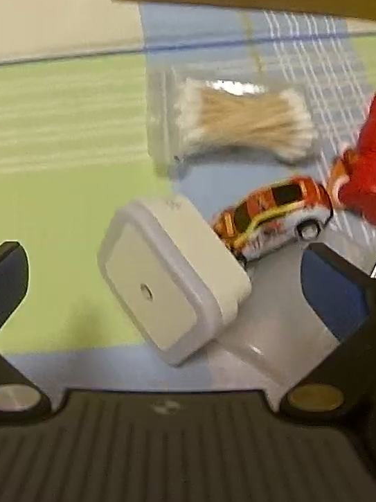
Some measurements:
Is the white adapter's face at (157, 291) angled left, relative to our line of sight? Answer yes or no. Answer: yes
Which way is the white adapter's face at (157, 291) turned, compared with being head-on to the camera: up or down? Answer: down
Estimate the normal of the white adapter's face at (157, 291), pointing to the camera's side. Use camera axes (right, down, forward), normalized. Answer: [-0.72, 0.44, -0.55]
